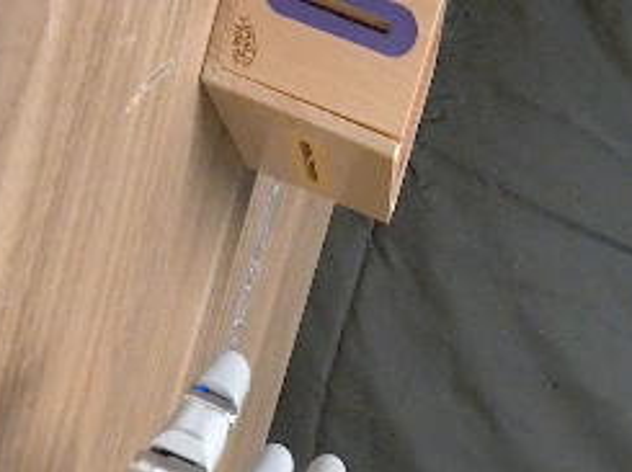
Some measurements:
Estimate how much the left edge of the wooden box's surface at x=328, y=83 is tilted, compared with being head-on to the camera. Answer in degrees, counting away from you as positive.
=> 1
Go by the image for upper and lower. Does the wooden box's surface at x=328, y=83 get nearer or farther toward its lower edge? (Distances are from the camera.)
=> nearer
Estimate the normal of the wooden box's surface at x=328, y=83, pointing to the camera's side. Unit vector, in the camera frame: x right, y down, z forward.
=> [-0.04, -0.25, -0.97]
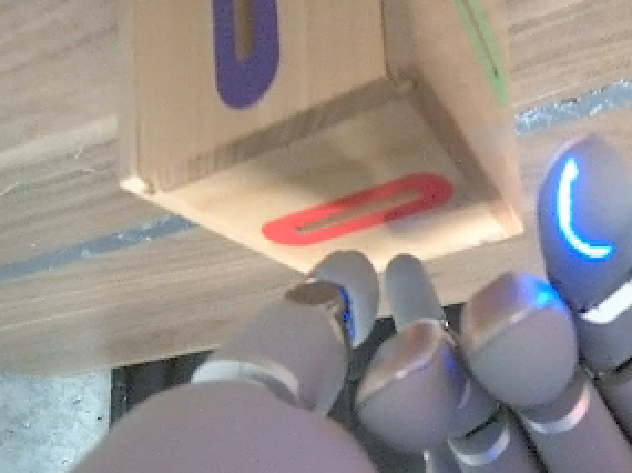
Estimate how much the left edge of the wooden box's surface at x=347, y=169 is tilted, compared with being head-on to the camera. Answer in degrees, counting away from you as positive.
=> -5
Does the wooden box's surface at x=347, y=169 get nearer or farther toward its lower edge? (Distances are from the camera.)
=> farther
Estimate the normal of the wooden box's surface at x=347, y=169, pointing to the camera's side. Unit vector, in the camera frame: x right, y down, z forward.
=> [0.04, 0.91, -0.42]
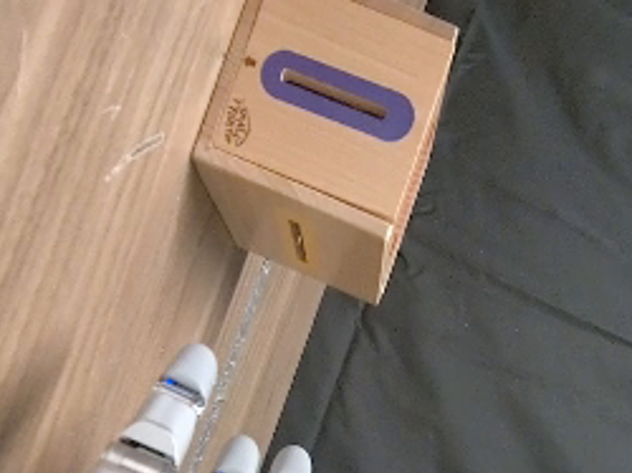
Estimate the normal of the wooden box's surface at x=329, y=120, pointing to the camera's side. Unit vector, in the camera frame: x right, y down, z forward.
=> [0.00, -0.37, -0.93]
